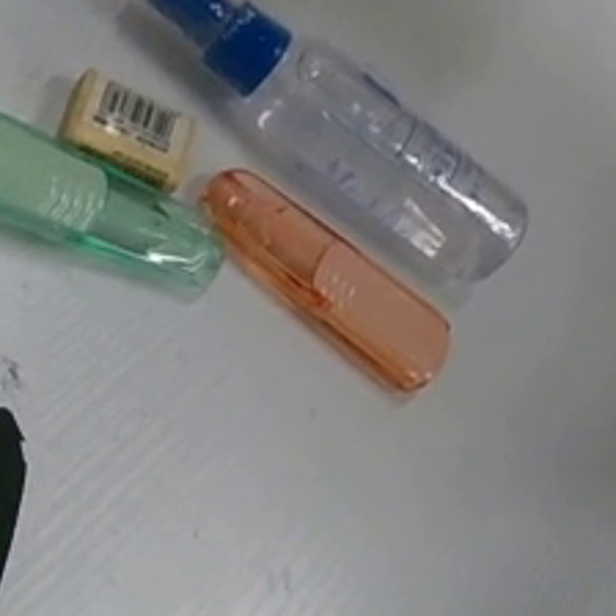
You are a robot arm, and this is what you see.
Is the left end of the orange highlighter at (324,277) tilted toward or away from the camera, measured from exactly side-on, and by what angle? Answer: toward the camera by 13 deg
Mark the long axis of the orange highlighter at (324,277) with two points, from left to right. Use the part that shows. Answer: (210,181) and (437,372)
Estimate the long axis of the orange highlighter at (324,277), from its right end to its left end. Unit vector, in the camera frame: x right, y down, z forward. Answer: x=-0.75, y=-0.62, z=-0.23
